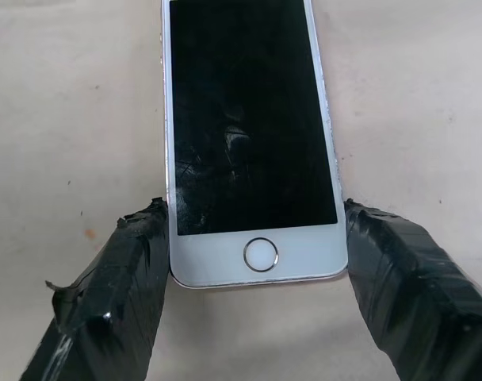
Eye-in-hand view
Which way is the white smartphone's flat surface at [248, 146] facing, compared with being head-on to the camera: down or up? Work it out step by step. Normal (right, down, forward): [0.06, -0.21, -0.98]
Result: Up.
